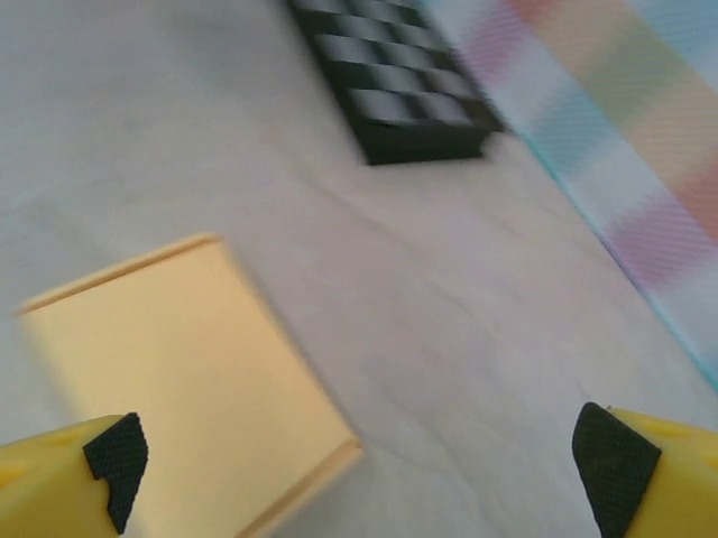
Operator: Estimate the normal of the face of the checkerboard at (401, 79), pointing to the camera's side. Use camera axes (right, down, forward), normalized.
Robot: [0.39, -0.52, -0.76]
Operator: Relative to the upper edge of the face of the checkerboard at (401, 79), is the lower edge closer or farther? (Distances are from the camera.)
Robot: closer
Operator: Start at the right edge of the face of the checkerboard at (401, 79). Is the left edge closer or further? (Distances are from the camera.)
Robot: closer
